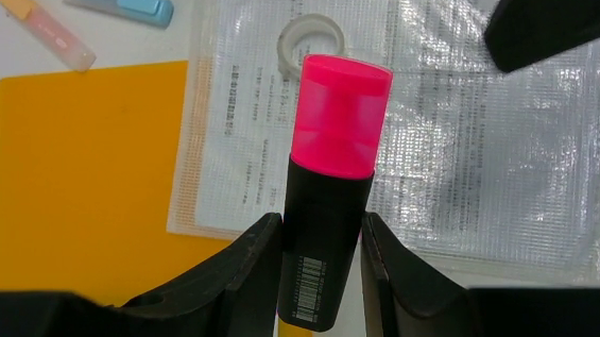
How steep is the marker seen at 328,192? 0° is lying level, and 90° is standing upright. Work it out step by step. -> Ends: upper 348,58; lower 308,330
Axis, lower to upper (right, down, forward): [0.09, -0.88, -0.46]
Up: [-0.28, -0.09, -0.96]
Result: 29 degrees.
